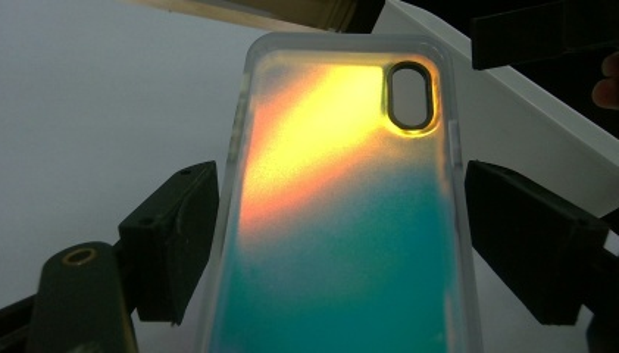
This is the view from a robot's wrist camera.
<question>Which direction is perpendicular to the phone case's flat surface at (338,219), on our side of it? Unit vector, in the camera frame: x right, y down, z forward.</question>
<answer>(-0.08, -0.32, -0.94)</answer>
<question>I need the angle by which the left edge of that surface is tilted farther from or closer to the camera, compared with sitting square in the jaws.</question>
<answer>farther by 5 degrees</answer>
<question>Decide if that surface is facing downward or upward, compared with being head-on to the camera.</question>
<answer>up</answer>
